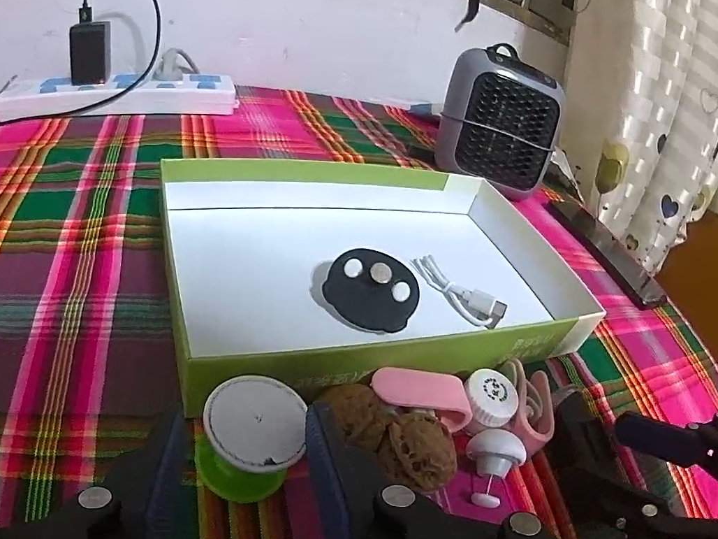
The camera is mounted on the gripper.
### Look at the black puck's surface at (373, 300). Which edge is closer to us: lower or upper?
lower

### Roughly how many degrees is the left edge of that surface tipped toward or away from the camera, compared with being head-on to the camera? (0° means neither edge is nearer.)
toward by 8 degrees

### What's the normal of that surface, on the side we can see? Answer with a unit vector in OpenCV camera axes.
(0.10, -0.36, -0.93)

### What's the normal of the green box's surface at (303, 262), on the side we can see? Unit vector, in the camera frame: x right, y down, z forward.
(0.29, -0.76, -0.59)

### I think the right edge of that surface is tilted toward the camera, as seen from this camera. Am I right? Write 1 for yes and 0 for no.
0

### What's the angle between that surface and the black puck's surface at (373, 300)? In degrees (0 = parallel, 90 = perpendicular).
32 degrees

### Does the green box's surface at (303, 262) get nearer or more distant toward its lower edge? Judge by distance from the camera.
nearer

